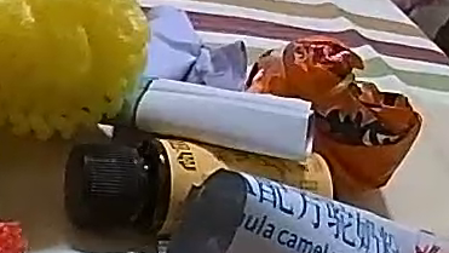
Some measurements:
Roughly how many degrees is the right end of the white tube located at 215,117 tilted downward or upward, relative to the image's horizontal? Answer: Downward by 10 deg.
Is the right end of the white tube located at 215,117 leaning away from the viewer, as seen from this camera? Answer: Nope.
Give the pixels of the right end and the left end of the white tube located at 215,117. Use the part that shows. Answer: 312,135 and 117,100
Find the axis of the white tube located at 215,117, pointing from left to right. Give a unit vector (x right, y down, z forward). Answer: (0.93, 0.15, -0.33)
